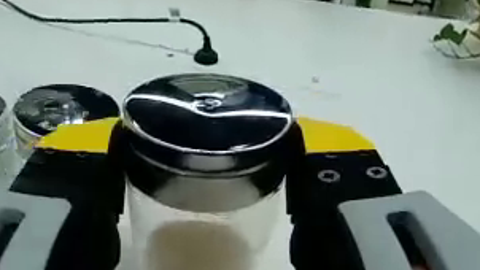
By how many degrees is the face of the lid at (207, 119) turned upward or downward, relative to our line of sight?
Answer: upward by 54 degrees
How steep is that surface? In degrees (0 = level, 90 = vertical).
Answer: 3 degrees
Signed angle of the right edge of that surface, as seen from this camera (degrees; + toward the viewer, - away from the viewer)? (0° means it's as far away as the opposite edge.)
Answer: -6
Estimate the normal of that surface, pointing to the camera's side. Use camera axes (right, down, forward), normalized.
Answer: [0.10, -0.78, -0.61]
